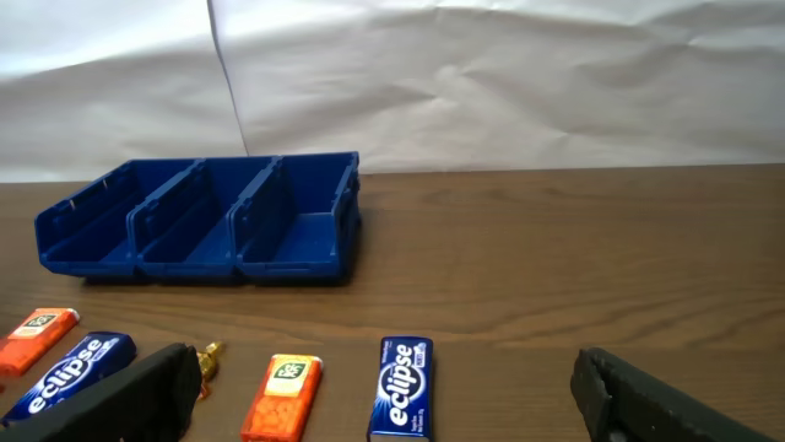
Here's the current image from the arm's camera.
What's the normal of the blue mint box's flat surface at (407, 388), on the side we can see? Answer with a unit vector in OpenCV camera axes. x=-0.05, y=-0.86, z=-0.50
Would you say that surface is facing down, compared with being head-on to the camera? No
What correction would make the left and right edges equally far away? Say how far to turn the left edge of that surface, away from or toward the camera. Turn it toward the camera by 2°
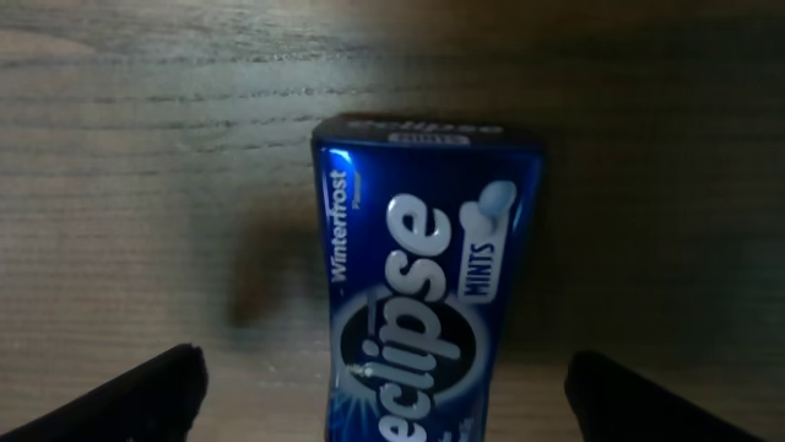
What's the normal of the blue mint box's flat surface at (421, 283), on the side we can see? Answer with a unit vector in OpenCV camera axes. x=-0.08, y=0.35, z=-0.93
